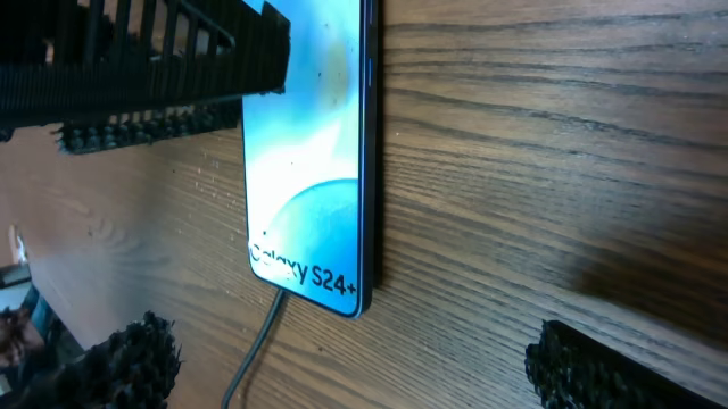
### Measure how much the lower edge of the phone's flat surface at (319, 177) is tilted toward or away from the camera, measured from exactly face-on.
Away by 8 degrees.

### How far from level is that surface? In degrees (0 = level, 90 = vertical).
3 degrees.

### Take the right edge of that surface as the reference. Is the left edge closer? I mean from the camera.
No.

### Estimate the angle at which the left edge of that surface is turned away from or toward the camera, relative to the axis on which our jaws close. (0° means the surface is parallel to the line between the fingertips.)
Away by 37 degrees.

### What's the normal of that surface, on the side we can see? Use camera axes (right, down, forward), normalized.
(-0.60, 0.15, -0.78)

